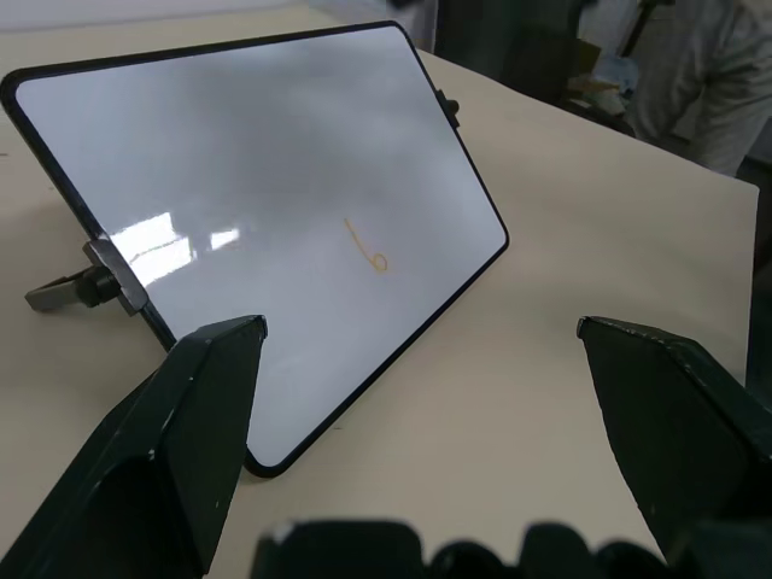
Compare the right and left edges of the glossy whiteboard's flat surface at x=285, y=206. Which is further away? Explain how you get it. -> Normal (right, down, forward): [0.64, -0.21, -0.74]
Result: the right edge
